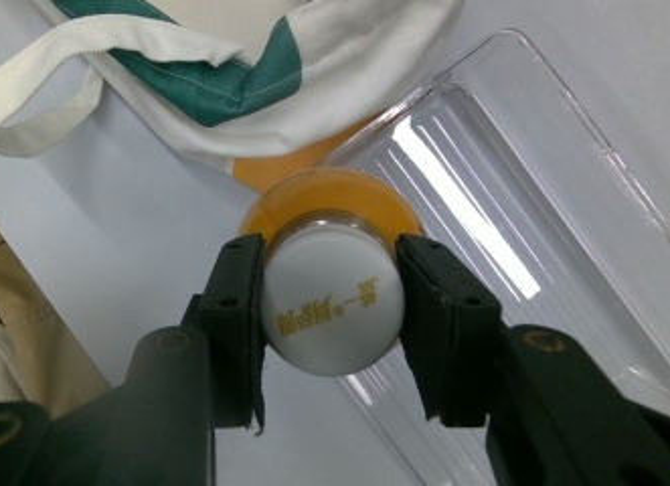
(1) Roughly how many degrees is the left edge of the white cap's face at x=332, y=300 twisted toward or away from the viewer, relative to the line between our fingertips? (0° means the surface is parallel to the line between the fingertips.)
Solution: 1 degree away
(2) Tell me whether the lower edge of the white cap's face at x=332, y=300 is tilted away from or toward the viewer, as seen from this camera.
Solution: away
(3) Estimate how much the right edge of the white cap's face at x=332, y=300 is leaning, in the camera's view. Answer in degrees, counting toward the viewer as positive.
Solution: -5
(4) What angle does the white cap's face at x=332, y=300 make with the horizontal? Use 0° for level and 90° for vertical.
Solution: 6 degrees
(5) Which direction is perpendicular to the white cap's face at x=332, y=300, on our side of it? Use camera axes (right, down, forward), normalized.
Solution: (0.09, 0.12, -0.99)
